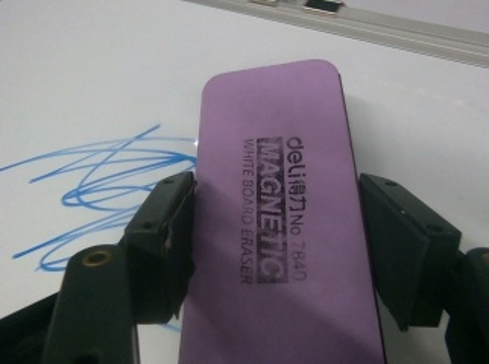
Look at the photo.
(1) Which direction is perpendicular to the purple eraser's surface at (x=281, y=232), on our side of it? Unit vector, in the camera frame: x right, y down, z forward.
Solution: x=-0.16, y=-0.37, z=-0.92
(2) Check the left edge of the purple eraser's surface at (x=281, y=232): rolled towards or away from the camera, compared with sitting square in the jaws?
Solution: away from the camera
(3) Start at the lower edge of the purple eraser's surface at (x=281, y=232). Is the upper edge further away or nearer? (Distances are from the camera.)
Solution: further away
